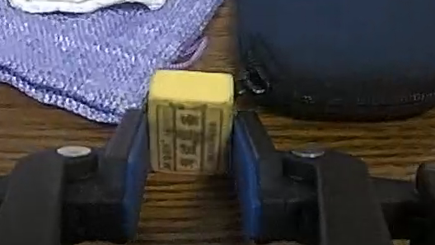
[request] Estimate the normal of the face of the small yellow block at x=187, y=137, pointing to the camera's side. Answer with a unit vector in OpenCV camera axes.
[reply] [-0.02, 0.70, -0.71]
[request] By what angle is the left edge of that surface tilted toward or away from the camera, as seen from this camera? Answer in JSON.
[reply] {"direction": "away", "degrees": 5}
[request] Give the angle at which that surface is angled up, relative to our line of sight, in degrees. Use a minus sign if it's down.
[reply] -46
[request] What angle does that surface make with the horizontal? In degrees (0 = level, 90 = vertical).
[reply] 84°
